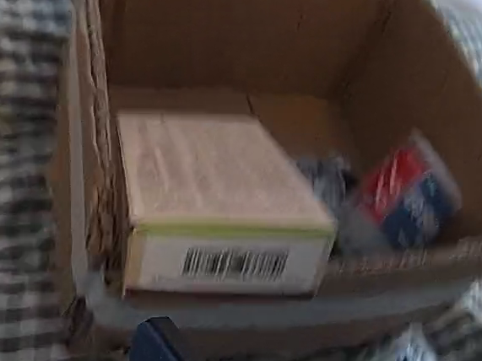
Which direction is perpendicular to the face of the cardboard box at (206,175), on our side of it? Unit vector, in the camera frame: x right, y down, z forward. [0.15, -0.91, -0.39]
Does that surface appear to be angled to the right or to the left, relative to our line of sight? right
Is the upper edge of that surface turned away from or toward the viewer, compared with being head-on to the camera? away
